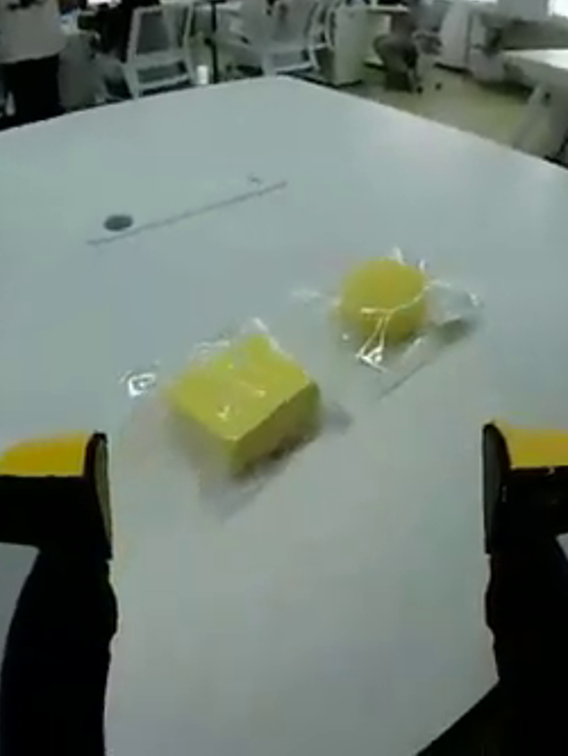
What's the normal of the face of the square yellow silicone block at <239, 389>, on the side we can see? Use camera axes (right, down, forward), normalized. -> [-0.02, -0.66, -0.76]
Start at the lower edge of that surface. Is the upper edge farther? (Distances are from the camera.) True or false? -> true
